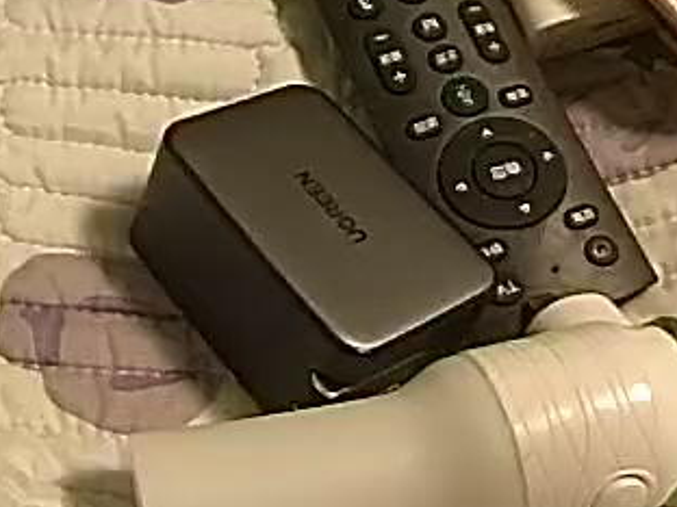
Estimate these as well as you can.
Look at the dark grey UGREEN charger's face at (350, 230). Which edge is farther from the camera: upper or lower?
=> Upper
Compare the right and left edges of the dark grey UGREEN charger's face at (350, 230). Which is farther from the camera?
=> Right
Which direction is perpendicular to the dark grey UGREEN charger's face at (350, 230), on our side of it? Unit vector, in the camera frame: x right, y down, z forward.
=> [0.22, -0.55, -0.80]
